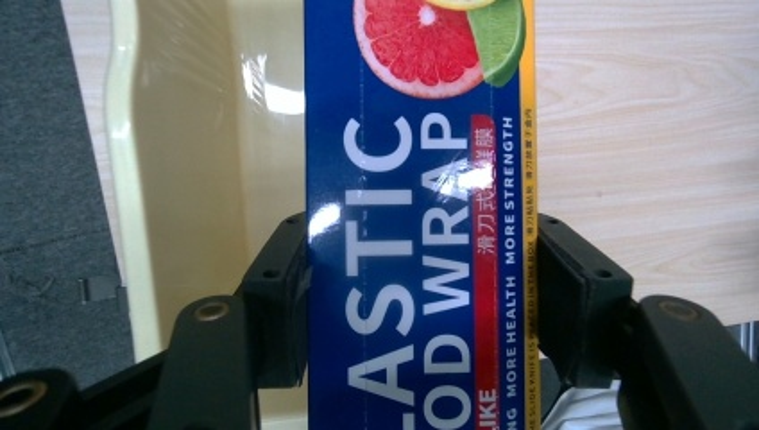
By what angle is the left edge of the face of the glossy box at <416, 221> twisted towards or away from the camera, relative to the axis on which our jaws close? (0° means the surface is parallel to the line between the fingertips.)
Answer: towards by 2°
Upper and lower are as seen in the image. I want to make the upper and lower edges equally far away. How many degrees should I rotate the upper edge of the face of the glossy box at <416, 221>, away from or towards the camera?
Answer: 0°
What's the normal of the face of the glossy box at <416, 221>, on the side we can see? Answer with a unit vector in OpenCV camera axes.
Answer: x=0.03, y=-0.01, z=-1.00
